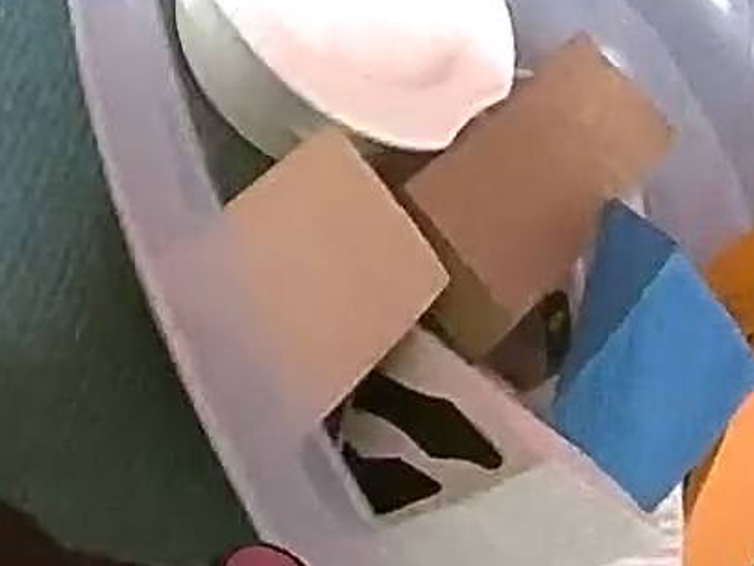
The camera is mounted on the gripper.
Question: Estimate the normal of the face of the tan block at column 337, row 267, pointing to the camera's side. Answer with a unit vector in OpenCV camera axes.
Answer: [0.57, -0.40, -0.72]

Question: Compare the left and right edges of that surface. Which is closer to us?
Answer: the left edge

